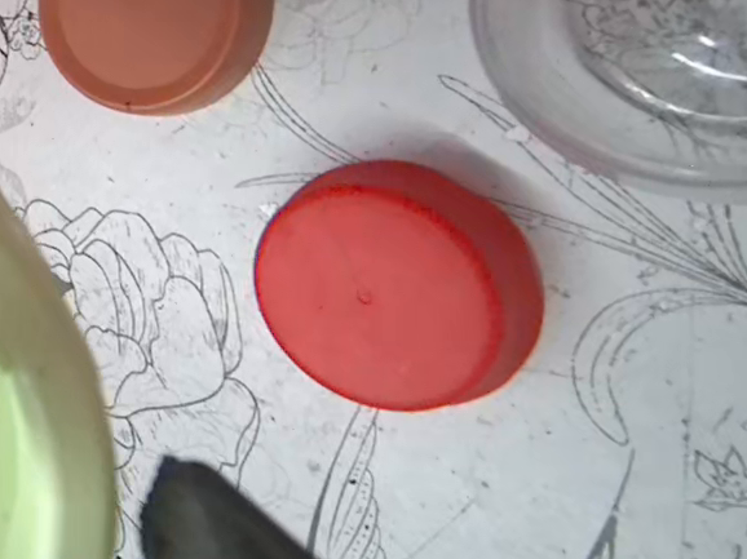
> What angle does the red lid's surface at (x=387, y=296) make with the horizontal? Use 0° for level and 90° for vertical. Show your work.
Normal (right, down, forward): x=-0.23, y=0.19, z=-0.95
Up: x=-0.26, y=0.17, z=-0.95
Result: 2°
